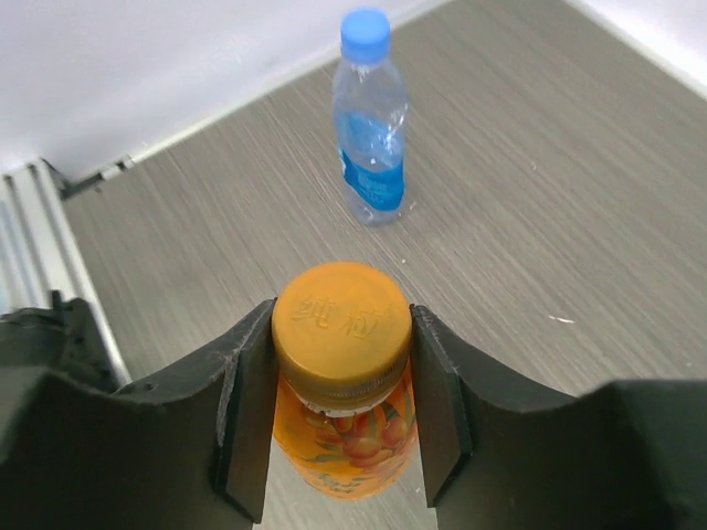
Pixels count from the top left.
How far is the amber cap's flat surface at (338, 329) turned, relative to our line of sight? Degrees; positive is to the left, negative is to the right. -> 1
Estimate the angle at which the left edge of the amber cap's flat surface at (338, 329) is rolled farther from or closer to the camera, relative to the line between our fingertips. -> 0 degrees.
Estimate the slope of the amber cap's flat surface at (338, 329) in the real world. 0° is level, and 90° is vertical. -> 12 degrees.
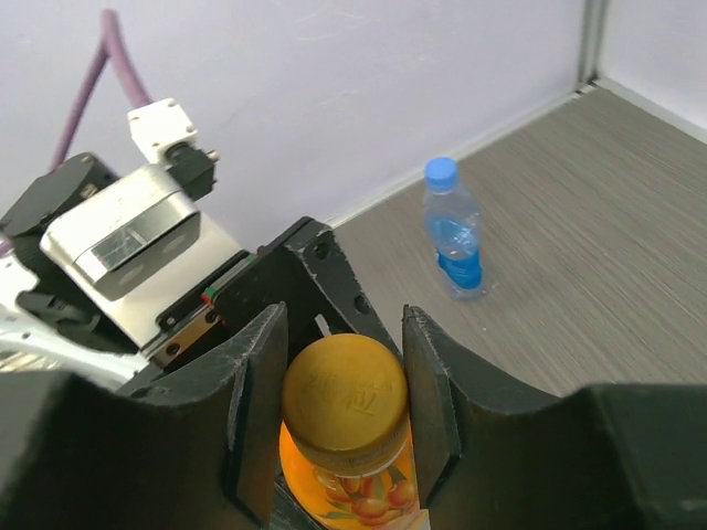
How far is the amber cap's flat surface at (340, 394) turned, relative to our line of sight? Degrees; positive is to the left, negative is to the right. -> 8
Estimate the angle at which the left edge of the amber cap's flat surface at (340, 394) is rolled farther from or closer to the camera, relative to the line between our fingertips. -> 6 degrees farther from the camera.
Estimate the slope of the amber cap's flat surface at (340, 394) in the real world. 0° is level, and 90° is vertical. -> 13 degrees.
